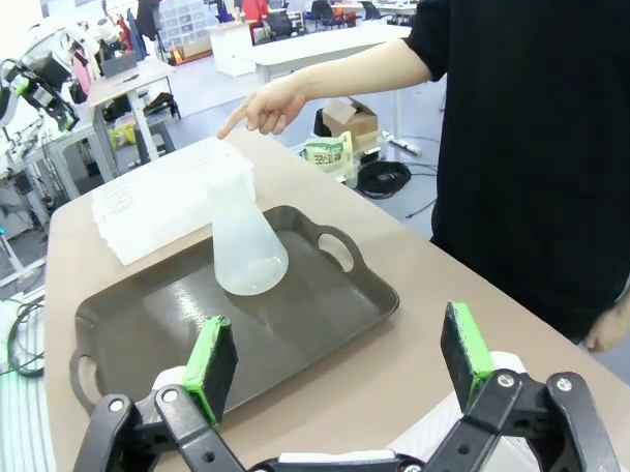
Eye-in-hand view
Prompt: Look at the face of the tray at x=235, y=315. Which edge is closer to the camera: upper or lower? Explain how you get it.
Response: Normal (right, down, forward): (-0.13, -0.77, -0.63)
Result: Lower

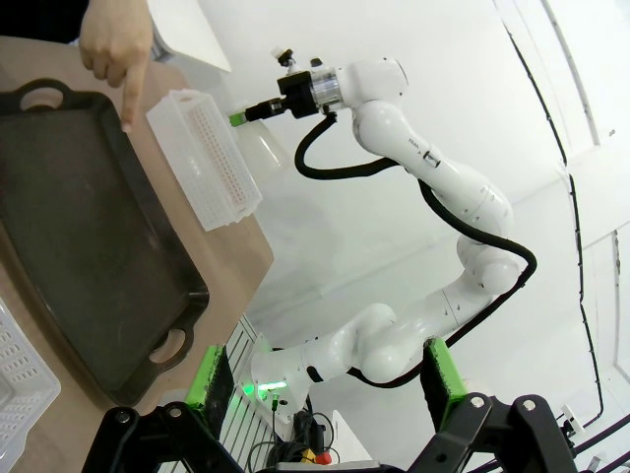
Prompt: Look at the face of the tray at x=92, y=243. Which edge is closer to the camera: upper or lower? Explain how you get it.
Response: Normal (right, down, forward): (0.89, -0.39, -0.22)
Result: Lower

